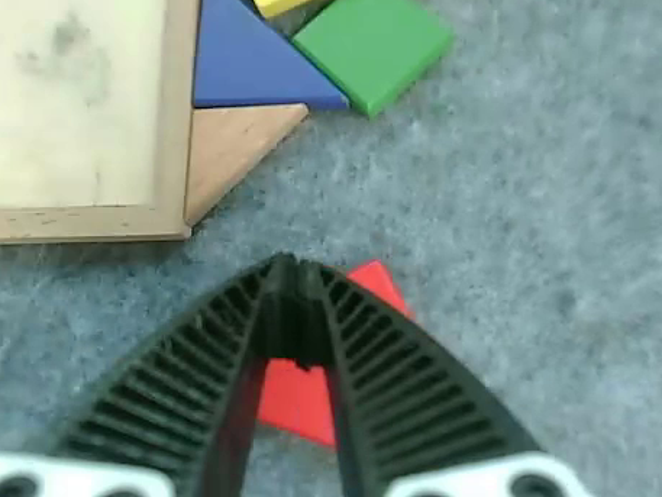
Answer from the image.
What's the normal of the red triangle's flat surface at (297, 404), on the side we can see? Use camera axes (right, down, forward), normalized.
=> x=-0.13, y=-0.23, z=-0.96
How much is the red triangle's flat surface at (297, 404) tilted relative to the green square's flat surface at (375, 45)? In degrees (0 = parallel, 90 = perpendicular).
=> 4°.
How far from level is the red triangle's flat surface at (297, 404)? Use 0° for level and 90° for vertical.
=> 4°.
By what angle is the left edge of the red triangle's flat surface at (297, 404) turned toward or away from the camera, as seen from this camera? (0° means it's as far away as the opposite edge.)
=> 10° away.
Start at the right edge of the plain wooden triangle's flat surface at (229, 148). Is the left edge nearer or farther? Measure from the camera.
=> Farther.
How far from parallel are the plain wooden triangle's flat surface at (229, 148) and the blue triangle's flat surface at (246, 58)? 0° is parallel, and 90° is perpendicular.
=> 4°.
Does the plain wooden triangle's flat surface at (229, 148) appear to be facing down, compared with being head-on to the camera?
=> No.
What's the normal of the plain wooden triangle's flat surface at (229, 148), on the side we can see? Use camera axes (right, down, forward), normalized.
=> x=-0.13, y=-0.14, z=-0.98
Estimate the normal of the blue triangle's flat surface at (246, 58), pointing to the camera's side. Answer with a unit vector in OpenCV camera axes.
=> x=-0.17, y=-0.19, z=-0.97
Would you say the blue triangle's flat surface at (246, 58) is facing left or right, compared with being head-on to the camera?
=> Left.
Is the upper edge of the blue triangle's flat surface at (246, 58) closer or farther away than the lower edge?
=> Farther away.
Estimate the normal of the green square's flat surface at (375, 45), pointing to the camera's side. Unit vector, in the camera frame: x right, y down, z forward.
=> x=-0.13, y=-0.17, z=-0.98
